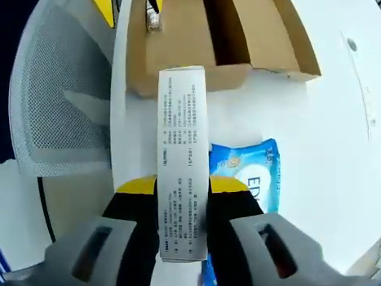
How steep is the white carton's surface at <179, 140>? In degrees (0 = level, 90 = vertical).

6 degrees

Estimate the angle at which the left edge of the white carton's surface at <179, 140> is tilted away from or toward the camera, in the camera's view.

away from the camera by 6 degrees

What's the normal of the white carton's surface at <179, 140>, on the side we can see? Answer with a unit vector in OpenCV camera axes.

x=-0.04, y=-0.10, z=-0.99

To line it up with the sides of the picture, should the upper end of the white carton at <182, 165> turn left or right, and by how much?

0 degrees

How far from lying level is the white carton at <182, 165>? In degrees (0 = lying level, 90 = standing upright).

7 degrees

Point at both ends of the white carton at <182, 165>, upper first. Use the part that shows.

<182, 66> and <182, 261>

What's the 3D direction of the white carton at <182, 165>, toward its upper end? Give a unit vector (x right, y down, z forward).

x=-0.01, y=-0.99, z=0.11

